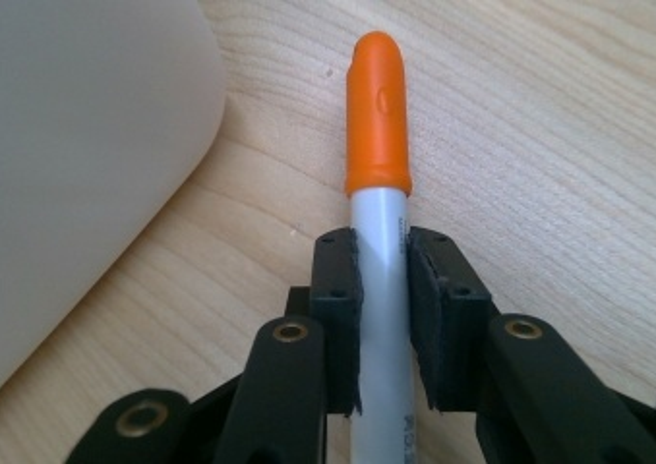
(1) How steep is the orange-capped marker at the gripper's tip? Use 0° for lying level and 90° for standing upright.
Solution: 0°
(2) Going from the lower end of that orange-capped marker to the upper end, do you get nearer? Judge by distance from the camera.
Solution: No
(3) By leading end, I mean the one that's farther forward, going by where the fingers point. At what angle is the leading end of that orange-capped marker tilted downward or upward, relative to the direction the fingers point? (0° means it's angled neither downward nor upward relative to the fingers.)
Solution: Up by 59°
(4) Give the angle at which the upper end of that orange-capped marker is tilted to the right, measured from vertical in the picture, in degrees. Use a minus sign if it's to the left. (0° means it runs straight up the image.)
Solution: 0
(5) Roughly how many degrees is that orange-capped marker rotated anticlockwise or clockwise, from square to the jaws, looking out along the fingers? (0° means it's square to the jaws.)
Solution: Clockwise by 1°
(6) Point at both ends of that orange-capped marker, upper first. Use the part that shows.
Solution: [375, 32] and [376, 195]
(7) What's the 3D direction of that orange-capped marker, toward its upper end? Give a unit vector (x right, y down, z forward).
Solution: (0.02, -0.97, 0.23)
